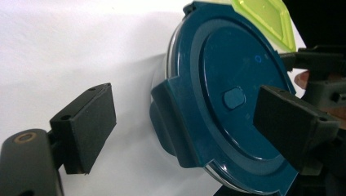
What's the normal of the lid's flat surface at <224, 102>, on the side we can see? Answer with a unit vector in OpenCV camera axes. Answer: x=0.54, y=-0.28, z=-0.80
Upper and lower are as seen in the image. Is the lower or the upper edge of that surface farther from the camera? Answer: upper
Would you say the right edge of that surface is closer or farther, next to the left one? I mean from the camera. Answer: farther
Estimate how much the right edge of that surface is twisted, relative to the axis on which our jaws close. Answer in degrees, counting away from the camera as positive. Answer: 33
